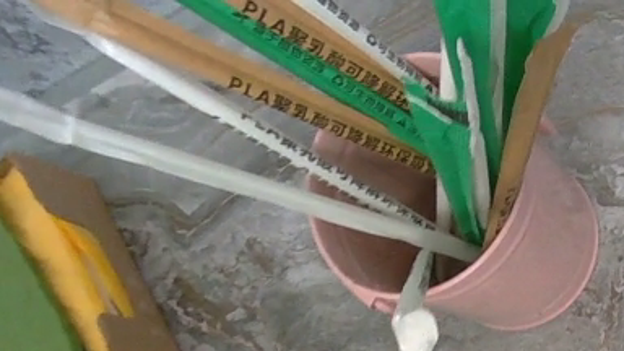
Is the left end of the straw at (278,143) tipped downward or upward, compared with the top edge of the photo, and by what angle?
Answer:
Up by 30°.
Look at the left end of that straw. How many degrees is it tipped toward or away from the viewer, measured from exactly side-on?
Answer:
Toward by 7°.
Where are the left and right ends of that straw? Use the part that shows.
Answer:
(85,30) and (428,231)
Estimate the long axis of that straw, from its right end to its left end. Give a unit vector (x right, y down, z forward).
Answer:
x=-0.87, y=-0.47, z=-0.17
